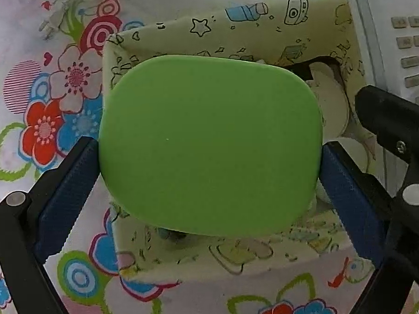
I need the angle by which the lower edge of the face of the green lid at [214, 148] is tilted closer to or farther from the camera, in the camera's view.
Farther by 5°

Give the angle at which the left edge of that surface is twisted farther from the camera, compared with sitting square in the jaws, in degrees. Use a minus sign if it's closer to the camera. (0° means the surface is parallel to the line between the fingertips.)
1

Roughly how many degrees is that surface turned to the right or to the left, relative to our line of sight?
Right by 1°

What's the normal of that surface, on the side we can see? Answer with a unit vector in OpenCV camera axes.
(0.00, 0.12, -0.99)

